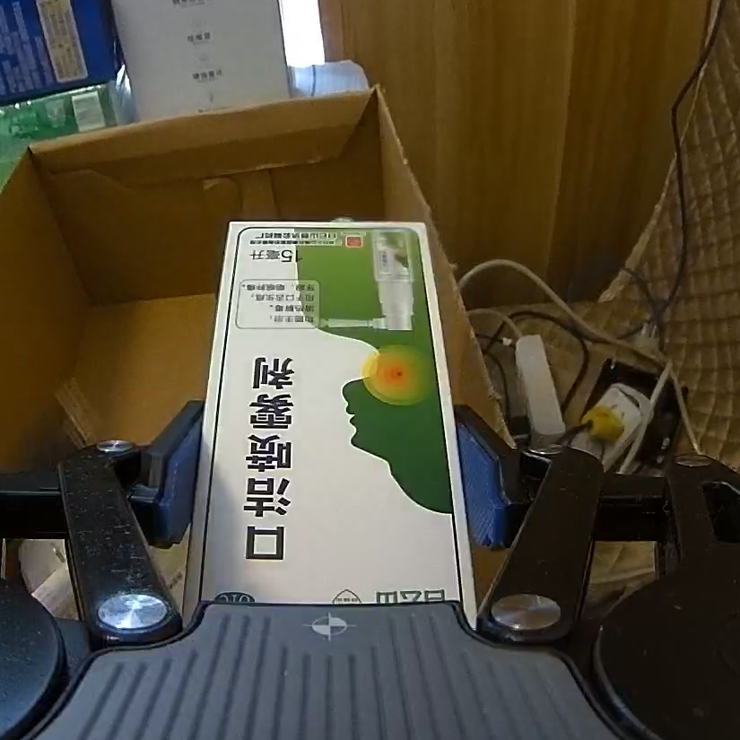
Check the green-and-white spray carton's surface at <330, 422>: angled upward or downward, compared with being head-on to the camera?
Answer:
Upward.
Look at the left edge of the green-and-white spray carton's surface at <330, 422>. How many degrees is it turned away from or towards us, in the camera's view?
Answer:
0°.
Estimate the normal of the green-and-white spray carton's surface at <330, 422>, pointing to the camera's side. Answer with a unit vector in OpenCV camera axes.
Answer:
[0.04, -0.57, -0.82]
